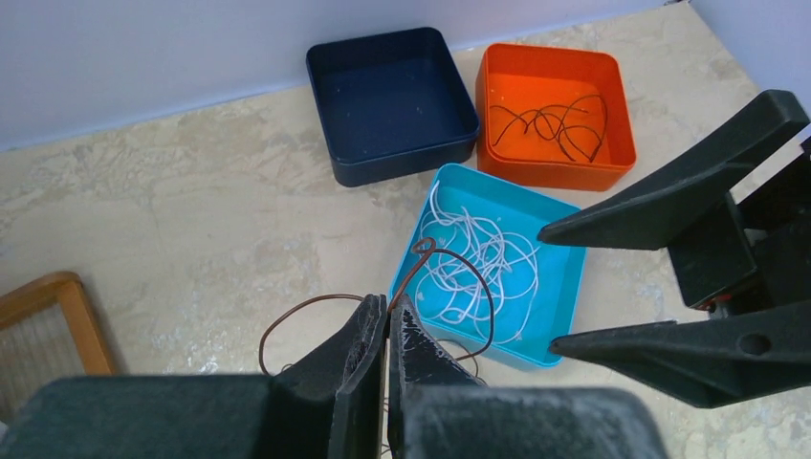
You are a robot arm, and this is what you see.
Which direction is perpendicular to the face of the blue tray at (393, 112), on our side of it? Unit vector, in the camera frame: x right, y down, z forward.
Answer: [0.05, -0.39, -0.92]
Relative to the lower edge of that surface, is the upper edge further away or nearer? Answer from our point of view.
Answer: further away
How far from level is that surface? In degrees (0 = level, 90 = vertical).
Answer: 0 degrees
